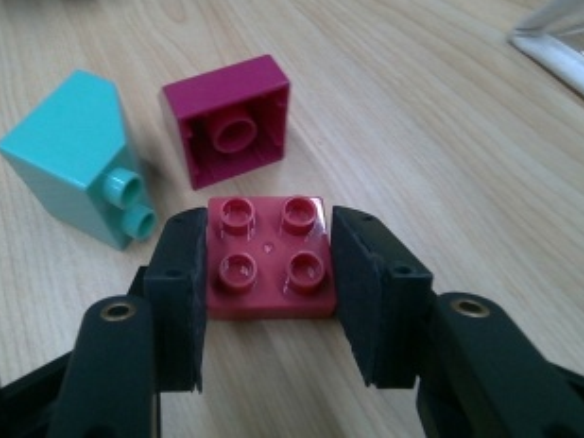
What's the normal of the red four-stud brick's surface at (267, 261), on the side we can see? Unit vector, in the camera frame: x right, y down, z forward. (0.12, -0.48, -0.87)
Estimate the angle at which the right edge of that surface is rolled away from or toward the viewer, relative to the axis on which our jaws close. 0 degrees.
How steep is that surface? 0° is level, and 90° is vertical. 3 degrees.
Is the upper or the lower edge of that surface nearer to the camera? Lower.
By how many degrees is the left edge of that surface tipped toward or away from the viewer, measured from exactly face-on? 4 degrees toward.
